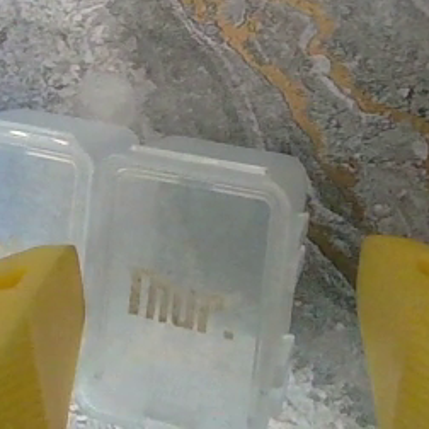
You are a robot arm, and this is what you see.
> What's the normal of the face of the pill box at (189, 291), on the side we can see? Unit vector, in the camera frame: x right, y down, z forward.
x=-0.25, y=0.31, z=-0.92
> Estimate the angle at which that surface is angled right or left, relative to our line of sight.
18° left
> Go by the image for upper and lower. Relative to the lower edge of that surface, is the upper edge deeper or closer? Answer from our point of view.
closer
